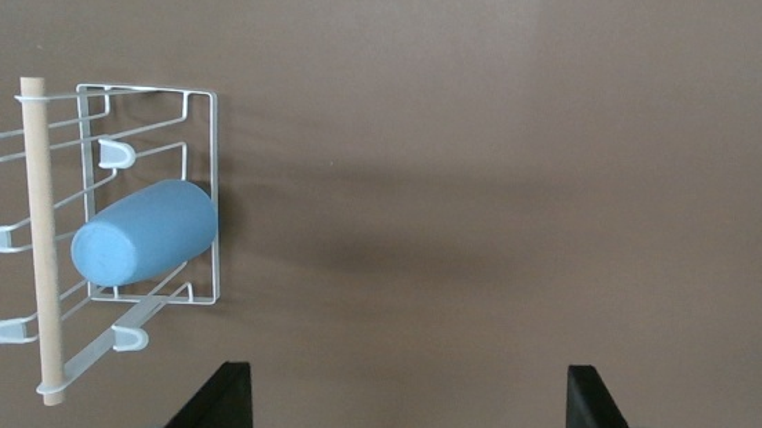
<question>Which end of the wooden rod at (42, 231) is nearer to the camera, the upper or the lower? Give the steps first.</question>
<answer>Ends: upper (31, 77); lower (53, 389)
Axis, lower to upper (right, down, forward): (0.06, -0.95, -0.30)
Result: Upper</answer>
